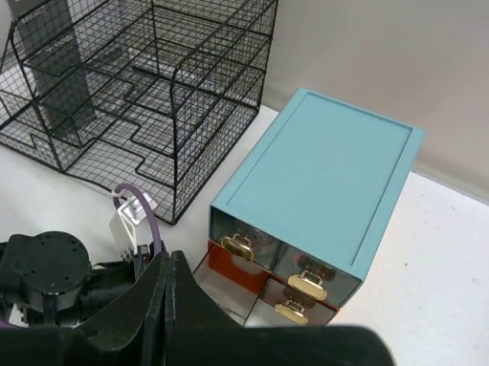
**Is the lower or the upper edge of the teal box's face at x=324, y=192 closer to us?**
Lower.

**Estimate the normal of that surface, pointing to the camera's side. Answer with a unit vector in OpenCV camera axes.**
x=0.09, y=-0.64, z=-0.76

